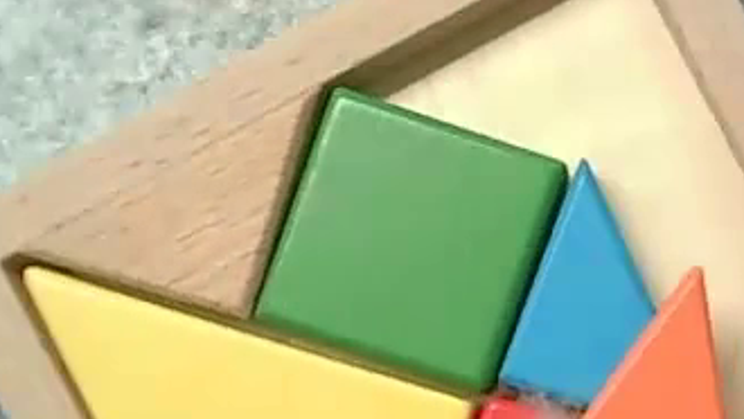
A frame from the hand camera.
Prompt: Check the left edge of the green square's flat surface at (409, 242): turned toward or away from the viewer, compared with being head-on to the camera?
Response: away

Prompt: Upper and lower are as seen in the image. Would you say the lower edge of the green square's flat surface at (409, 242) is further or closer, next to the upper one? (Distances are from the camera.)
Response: closer

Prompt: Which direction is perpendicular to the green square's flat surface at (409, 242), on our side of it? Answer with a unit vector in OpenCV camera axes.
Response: x=-0.29, y=-0.19, z=-0.94

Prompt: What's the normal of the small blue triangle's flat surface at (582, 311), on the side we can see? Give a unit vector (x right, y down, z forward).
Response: x=-0.28, y=-0.19, z=-0.94

